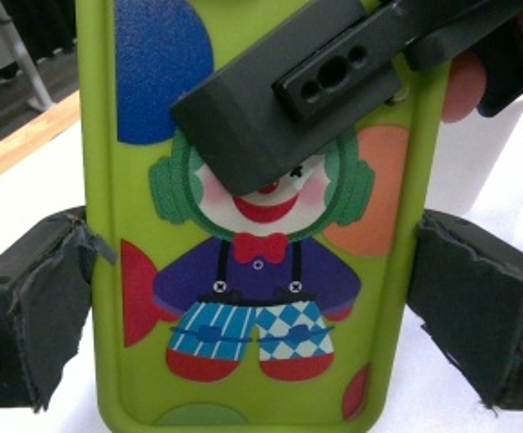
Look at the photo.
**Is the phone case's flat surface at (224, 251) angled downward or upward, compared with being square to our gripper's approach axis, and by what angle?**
0 deg

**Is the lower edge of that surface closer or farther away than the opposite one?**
farther away

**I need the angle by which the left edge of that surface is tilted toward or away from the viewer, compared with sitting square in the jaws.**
0 deg

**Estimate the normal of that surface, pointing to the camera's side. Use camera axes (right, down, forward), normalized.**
(0.12, 0.31, -0.95)

